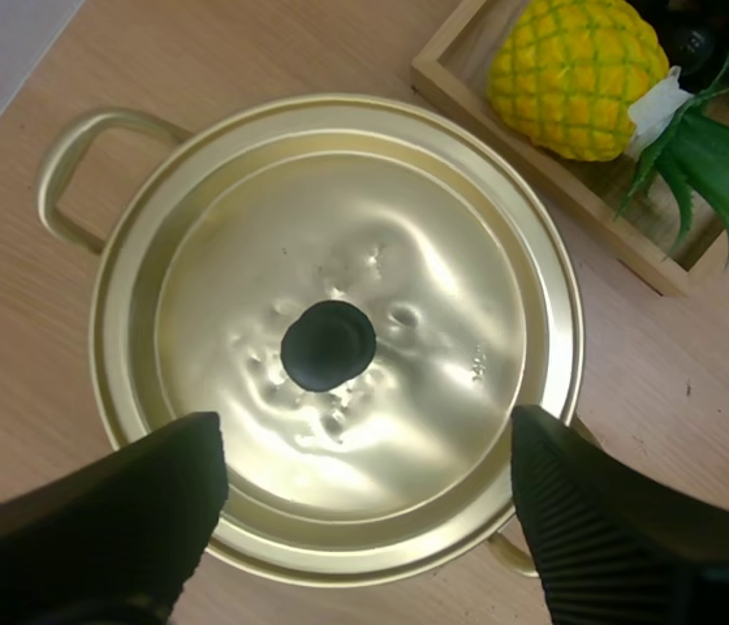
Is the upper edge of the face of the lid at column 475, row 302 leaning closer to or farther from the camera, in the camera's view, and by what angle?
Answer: 1° closer to the camera
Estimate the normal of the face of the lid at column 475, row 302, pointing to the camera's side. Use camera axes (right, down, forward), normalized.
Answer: x=-0.13, y=0.03, z=-0.99
